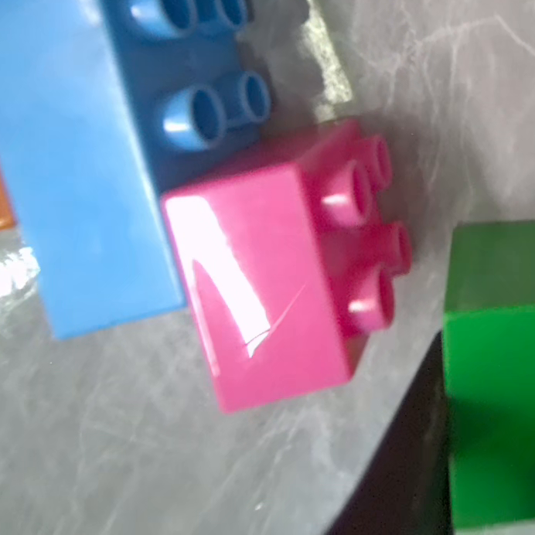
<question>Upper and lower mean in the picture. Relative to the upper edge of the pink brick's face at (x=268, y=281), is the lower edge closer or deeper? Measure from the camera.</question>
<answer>Deeper</answer>
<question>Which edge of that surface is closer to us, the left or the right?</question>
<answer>The right edge</answer>
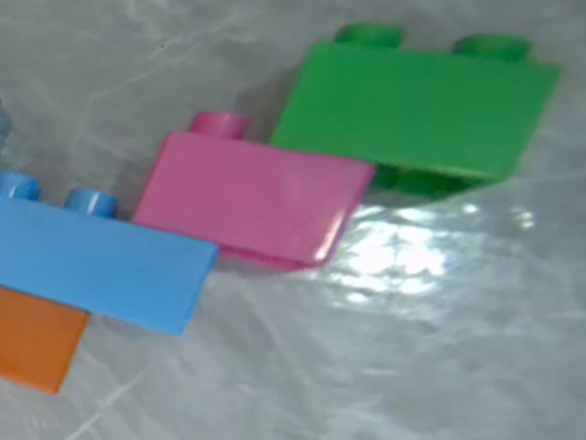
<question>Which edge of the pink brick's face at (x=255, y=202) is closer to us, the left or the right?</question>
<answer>The left edge</answer>
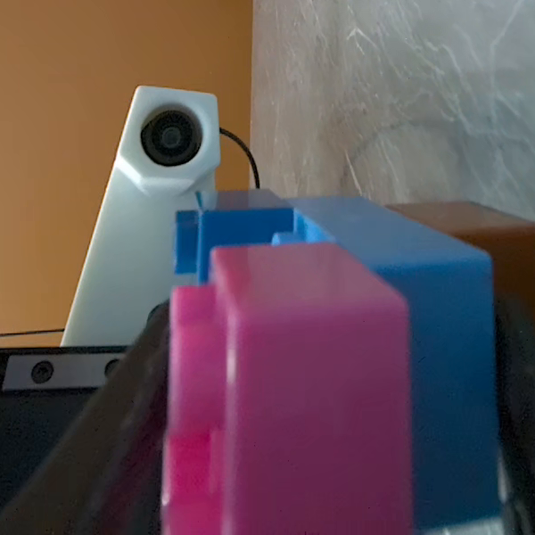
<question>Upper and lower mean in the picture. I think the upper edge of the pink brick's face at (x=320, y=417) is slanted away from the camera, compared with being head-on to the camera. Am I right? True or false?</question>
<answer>False</answer>
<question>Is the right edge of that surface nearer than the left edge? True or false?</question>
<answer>False</answer>
